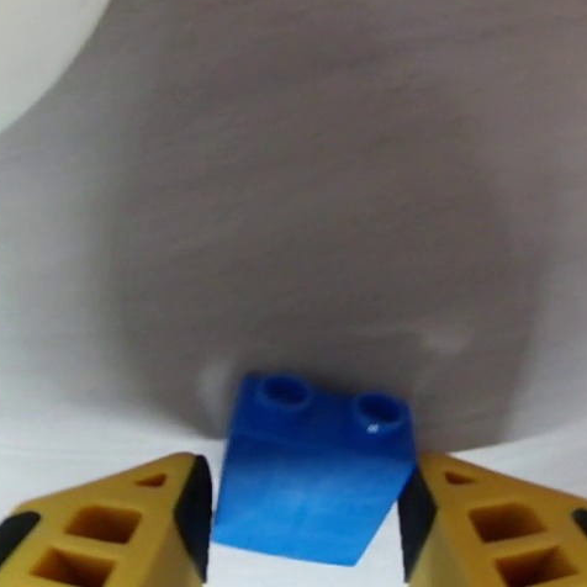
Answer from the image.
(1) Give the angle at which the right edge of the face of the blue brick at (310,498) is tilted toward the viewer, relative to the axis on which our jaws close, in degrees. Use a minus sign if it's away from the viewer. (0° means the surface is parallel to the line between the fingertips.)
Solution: 1
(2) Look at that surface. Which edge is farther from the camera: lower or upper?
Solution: Lower.
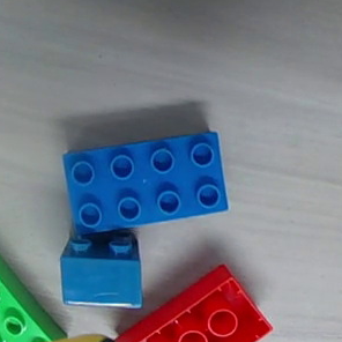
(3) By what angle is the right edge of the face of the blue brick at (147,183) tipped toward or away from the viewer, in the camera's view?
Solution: Away by 3 degrees.
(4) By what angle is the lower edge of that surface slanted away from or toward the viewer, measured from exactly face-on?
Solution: Away by 4 degrees.
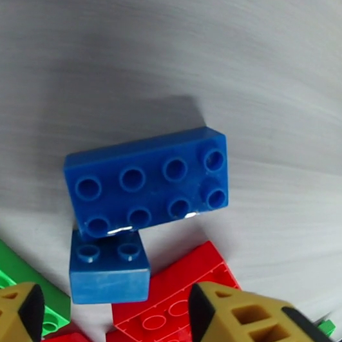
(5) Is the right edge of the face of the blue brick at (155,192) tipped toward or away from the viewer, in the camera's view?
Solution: Away.
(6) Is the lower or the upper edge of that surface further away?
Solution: Lower.
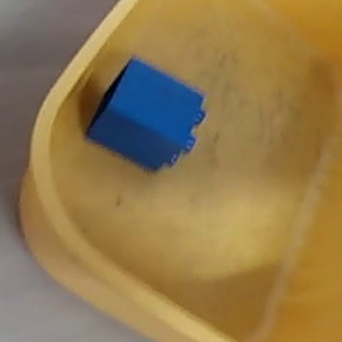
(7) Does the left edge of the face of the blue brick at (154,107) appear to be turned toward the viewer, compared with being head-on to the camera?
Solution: Yes.
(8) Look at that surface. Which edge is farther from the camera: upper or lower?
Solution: Upper.
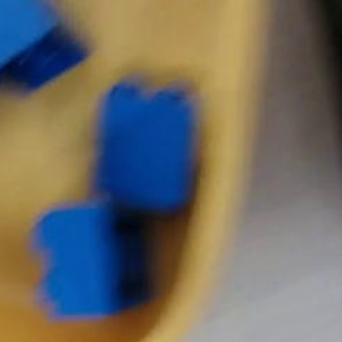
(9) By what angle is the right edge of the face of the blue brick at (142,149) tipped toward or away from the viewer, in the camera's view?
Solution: Toward by 15 degrees.
